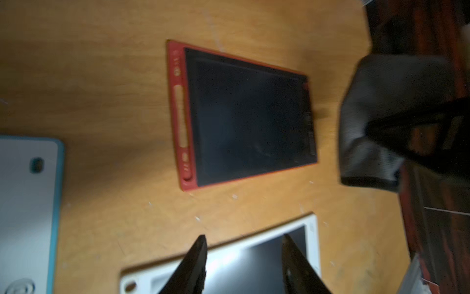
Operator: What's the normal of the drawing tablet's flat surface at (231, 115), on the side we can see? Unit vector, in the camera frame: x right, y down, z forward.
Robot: (0.50, -0.11, -0.86)
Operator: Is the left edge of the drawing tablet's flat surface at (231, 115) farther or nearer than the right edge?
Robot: Nearer
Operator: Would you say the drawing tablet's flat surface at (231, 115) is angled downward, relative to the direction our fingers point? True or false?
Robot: False
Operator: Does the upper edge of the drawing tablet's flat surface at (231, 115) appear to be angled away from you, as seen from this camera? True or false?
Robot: True
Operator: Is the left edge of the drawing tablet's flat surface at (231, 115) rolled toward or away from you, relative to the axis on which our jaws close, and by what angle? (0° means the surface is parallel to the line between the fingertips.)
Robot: Toward by 32°
